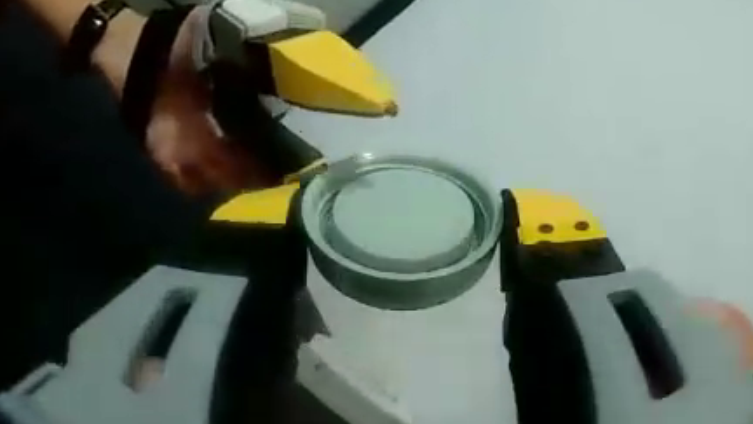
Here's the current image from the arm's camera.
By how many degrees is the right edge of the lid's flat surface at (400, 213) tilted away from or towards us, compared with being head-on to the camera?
towards by 1 degree
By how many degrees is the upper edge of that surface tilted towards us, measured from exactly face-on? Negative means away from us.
-46
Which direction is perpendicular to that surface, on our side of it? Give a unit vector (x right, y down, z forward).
(-0.04, -0.72, -0.69)
